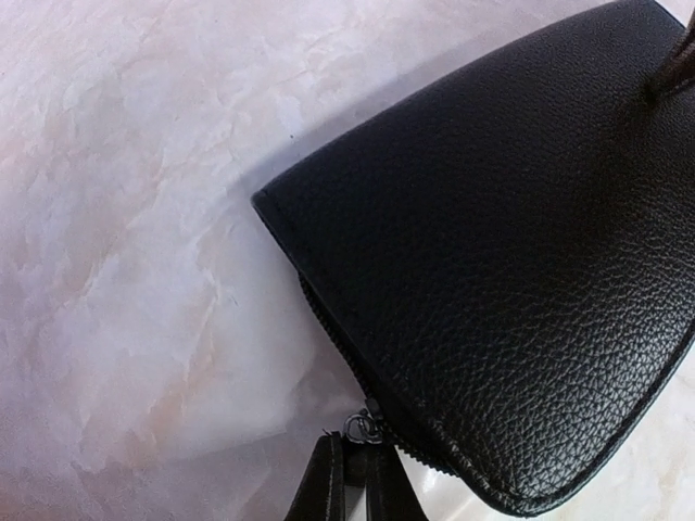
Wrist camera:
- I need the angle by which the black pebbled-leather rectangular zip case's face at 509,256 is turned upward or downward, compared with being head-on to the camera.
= Up by 20°.
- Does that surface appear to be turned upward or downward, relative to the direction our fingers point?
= Up.
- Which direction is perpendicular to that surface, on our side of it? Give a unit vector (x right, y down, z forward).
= [-0.07, -0.31, -0.95]
